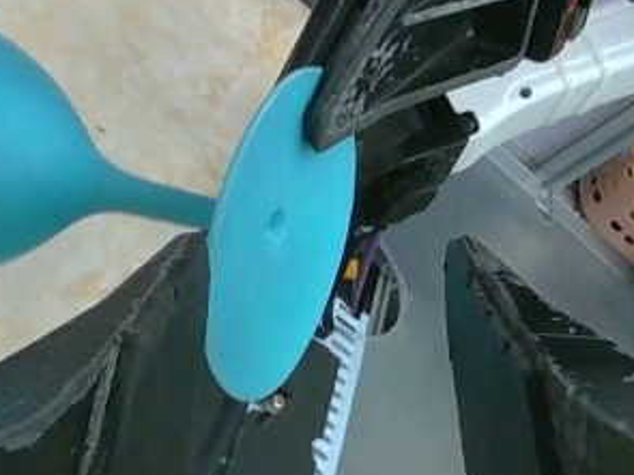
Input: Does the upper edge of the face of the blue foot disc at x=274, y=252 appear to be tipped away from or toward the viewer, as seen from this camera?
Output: toward
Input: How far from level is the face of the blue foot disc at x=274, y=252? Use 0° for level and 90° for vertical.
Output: 42 degrees
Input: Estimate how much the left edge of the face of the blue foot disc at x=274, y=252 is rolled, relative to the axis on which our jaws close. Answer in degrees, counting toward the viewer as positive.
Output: 66
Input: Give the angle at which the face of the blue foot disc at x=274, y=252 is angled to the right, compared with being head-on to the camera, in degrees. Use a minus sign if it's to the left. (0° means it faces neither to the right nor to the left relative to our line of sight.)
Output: 64
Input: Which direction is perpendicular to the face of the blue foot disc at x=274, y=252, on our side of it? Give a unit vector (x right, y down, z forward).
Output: x=0.90, y=0.17, z=-0.39
